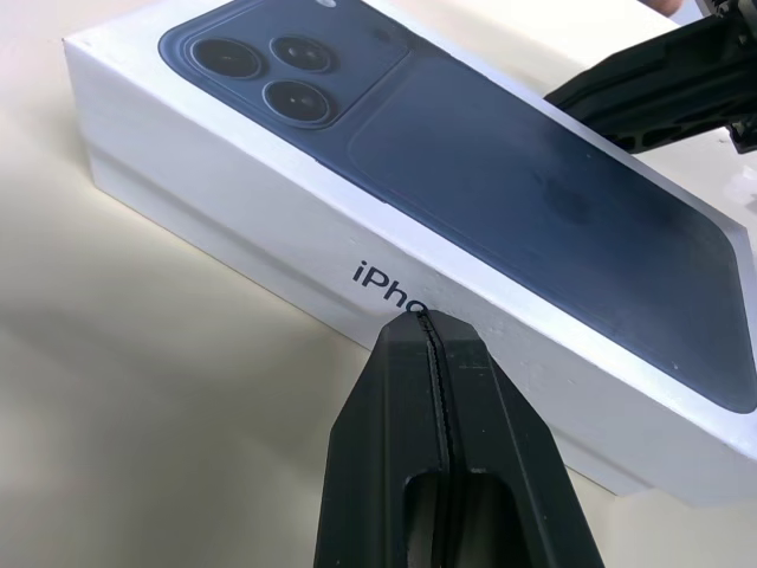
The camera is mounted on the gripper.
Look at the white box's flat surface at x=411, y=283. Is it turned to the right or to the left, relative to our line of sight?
to the left
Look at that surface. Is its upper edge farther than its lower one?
no
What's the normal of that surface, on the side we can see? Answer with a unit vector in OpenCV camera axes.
[-0.40, 0.67, -0.62]
